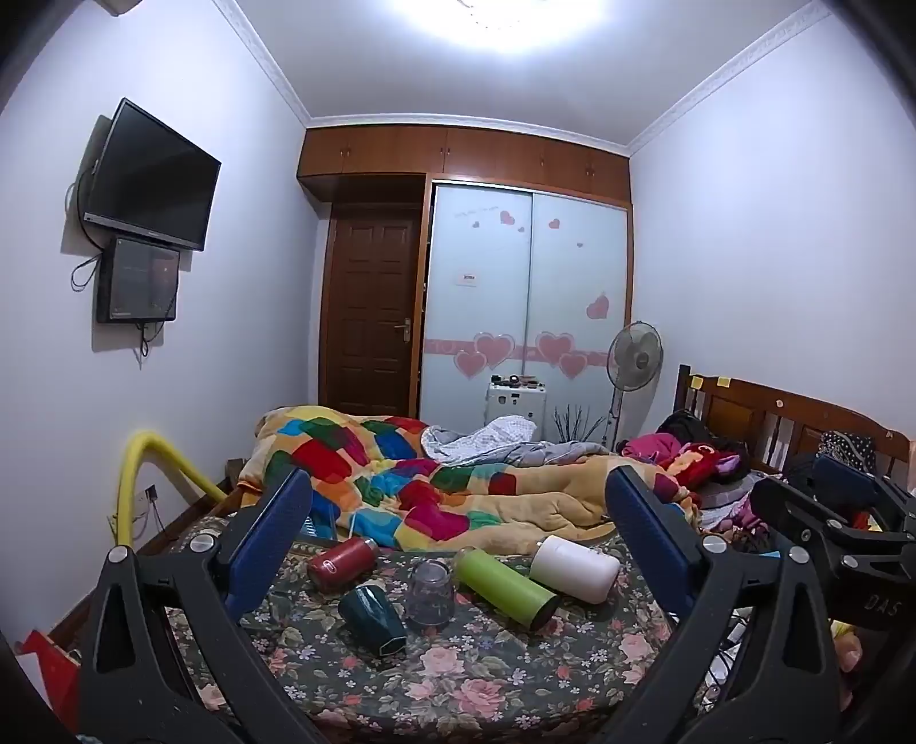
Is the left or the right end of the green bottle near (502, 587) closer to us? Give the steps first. Ends: right (550, 617); left (455, 554)
Axis, left to right (right, down, forward): (0.65, 0.16, -0.74)
Result: right
